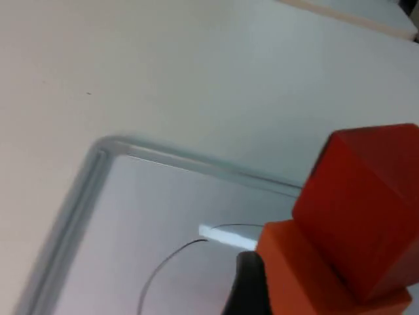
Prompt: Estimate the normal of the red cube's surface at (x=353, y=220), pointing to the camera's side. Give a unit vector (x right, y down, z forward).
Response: x=-0.86, y=0.08, z=-0.50

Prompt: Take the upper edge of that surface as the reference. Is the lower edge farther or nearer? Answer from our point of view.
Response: farther

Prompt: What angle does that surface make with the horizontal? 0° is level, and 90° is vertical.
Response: 86 degrees

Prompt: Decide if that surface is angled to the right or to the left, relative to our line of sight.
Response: left

